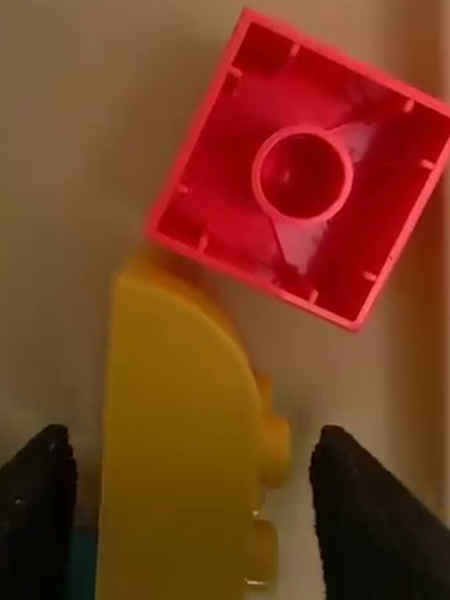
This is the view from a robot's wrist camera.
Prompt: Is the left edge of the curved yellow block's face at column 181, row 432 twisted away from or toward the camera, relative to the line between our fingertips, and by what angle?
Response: Away by 1°

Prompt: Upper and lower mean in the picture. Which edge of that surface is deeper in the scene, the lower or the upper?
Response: Lower

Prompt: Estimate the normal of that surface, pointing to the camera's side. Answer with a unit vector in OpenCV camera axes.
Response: [0.04, 0.23, -0.97]

